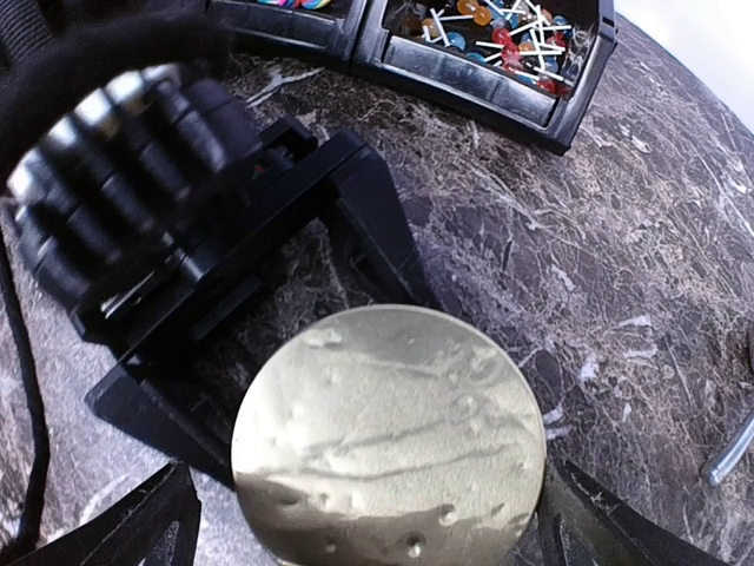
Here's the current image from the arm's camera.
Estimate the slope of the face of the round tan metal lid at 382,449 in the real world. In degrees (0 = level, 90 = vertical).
4°
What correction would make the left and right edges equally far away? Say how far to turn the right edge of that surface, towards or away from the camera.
0°
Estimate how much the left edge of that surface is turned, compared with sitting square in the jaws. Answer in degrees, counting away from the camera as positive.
2
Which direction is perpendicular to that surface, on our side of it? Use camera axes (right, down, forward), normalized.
x=-0.02, y=-0.35, z=-0.94
